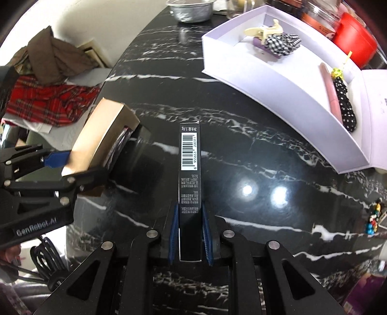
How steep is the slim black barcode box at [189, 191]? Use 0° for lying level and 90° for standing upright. 2°
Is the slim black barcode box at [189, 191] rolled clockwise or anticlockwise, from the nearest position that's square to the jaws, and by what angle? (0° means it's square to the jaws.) 1° anticlockwise
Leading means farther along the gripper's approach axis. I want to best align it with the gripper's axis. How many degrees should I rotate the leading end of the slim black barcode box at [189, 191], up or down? Turn it 63° down
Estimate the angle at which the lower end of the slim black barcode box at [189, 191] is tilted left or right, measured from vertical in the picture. 1° right
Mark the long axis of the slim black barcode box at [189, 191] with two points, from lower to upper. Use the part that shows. [190, 261] and [189, 121]
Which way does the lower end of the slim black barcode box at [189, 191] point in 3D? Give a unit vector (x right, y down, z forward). x=0.02, y=0.97, z=-0.25
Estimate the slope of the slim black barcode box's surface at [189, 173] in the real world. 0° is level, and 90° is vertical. 6°
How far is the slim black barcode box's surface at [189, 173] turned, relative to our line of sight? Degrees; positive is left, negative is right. 3
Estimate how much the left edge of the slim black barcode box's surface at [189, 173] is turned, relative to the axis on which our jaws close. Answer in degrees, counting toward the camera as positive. -3
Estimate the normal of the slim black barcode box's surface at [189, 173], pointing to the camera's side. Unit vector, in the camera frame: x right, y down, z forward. x=-0.03, y=-0.28, z=-0.96
